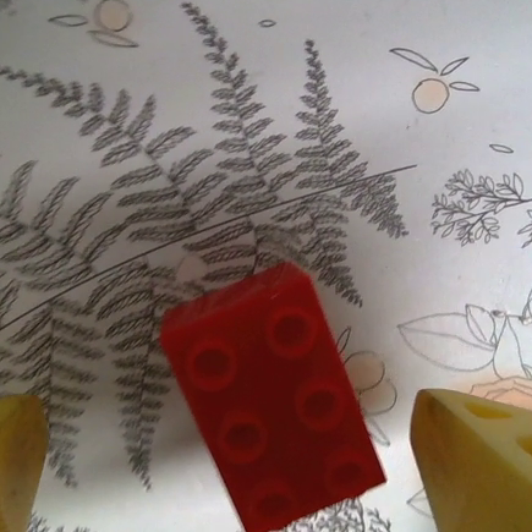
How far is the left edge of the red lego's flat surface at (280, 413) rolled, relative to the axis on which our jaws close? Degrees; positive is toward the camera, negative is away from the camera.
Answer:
4
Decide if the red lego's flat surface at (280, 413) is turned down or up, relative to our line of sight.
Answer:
Down
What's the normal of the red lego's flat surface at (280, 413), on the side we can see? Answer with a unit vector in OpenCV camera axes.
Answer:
x=0.15, y=0.20, z=-0.97
